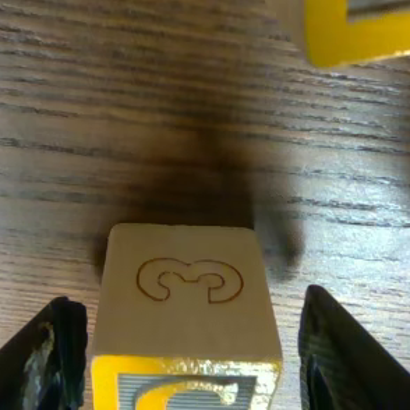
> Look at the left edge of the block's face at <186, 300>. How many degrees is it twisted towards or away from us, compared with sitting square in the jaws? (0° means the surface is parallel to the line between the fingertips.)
Towards by 3 degrees
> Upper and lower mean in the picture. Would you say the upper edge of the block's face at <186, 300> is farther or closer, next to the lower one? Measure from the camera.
Farther
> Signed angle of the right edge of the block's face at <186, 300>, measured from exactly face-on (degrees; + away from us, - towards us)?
5
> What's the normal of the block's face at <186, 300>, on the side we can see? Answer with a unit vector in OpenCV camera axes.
x=0.10, y=-0.76, z=-0.64
